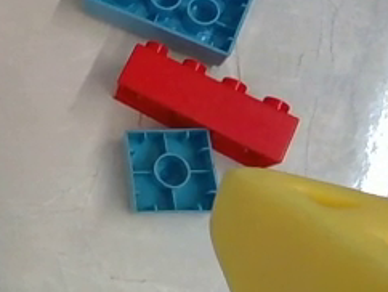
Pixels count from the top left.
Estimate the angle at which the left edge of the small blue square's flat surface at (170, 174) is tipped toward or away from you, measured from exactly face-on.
5 degrees toward
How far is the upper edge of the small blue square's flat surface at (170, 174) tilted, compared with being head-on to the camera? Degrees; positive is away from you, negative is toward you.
1
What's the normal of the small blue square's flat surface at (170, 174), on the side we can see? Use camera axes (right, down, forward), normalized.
(0.12, -0.06, -0.99)
